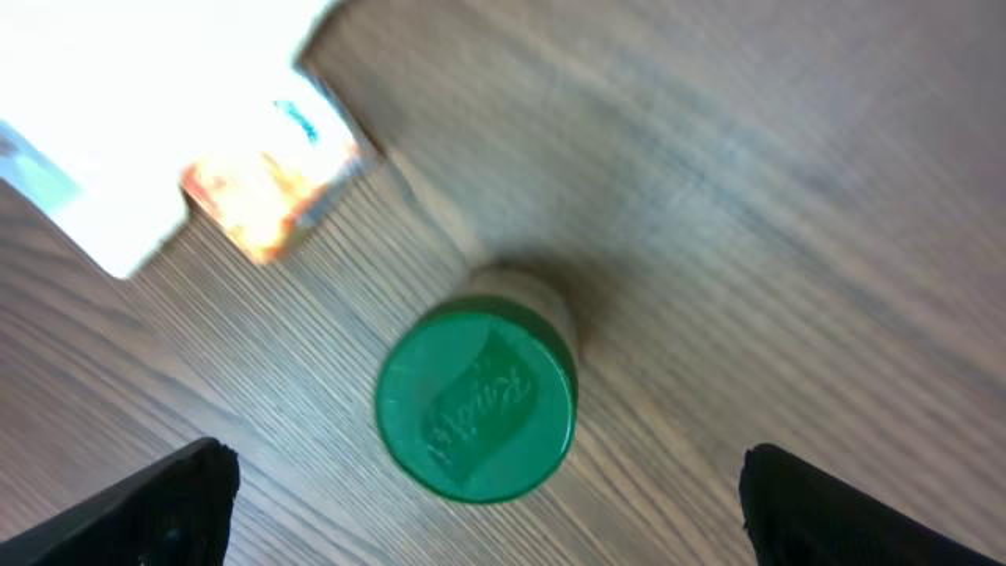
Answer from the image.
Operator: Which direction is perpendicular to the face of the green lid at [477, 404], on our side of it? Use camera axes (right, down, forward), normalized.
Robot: [-0.11, 0.16, -0.98]
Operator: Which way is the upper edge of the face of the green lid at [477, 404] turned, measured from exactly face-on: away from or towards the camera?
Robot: towards the camera
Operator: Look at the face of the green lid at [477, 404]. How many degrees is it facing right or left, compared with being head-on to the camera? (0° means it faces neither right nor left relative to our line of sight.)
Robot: left by 10°
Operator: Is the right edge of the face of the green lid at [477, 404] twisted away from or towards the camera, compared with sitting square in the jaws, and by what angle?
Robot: towards the camera by 6°
